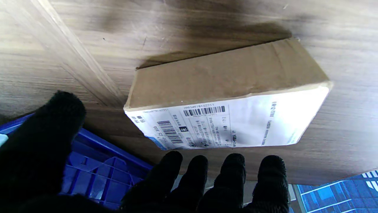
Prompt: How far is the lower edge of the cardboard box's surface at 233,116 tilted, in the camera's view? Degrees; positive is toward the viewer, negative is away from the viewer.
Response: -55

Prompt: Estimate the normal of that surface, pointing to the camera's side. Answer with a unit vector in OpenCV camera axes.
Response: (-0.05, 0.78, -0.62)

